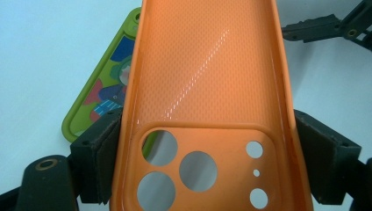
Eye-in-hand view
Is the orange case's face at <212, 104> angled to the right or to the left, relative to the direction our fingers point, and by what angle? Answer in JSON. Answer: {"direction": "left", "degrees": 1}
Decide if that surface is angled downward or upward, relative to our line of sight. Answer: Up.
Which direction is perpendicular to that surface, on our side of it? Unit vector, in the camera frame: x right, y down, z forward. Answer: (-0.01, -0.37, -0.93)
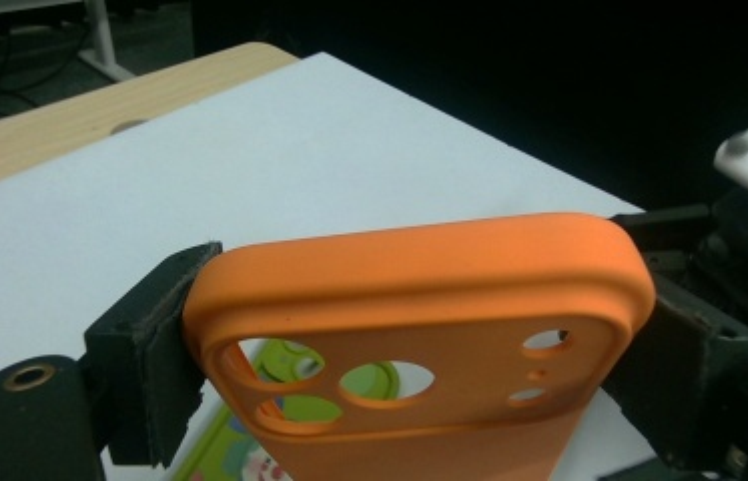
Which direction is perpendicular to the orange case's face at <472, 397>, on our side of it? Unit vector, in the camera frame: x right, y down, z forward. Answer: (0.00, 0.69, -0.72)
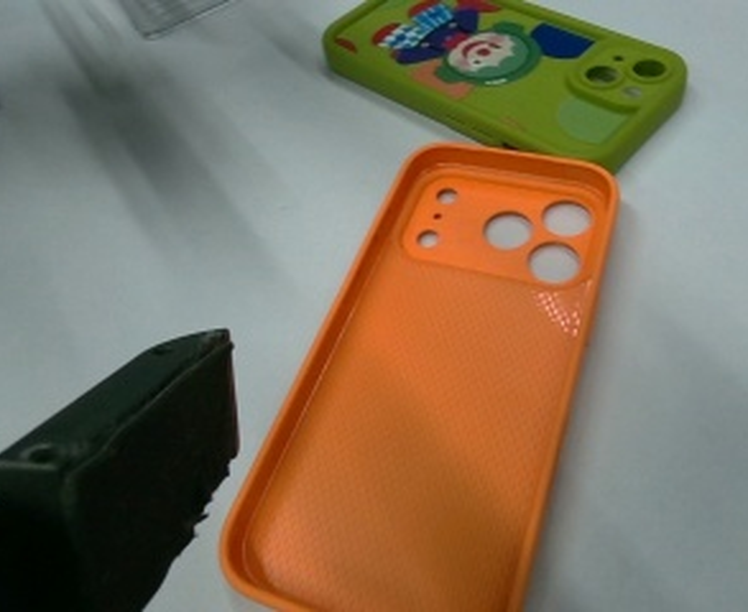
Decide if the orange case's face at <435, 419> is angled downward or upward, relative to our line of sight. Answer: Up.
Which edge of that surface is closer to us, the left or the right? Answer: The right edge.
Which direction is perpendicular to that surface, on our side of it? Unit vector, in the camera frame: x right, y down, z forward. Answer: (-0.24, -0.53, -0.81)
